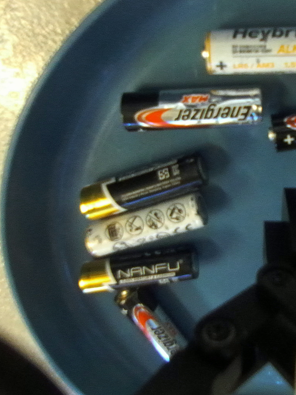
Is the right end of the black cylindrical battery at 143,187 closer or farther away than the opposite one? closer
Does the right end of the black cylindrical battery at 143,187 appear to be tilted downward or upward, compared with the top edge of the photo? up
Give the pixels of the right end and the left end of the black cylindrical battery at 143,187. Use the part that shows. 204,169 and 79,207
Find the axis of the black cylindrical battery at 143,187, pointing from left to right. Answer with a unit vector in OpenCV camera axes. (0.90, -0.28, -0.34)
